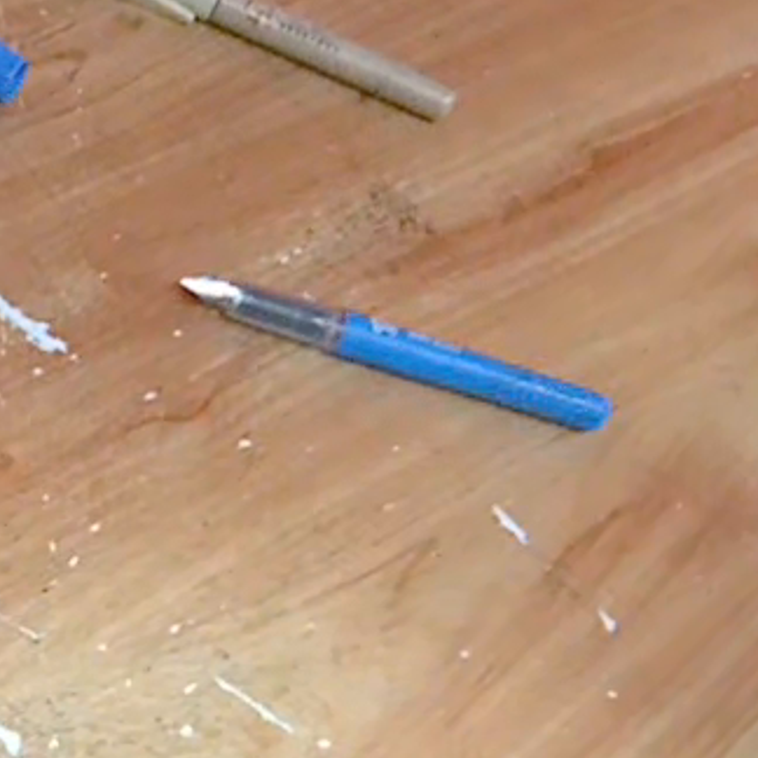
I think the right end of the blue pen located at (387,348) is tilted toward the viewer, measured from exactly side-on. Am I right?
Nope
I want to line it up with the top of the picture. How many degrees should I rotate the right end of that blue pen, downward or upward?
Turn it 18 degrees upward
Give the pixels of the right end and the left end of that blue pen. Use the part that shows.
(608,419) and (182,284)
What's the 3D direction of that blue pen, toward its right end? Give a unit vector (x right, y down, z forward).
x=0.90, y=0.31, z=0.32
